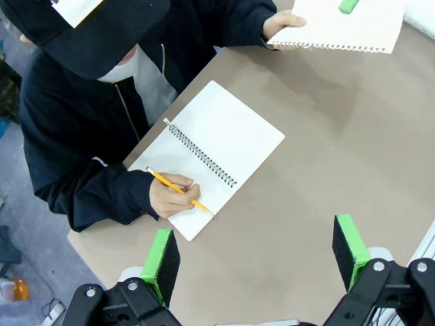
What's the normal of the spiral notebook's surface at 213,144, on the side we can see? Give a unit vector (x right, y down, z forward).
(-0.21, -0.22, -0.95)
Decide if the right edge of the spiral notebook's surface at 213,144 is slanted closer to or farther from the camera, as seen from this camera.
closer to the camera
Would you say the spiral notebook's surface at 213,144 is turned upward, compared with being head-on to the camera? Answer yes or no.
yes
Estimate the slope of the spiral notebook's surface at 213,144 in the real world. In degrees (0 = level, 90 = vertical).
0°
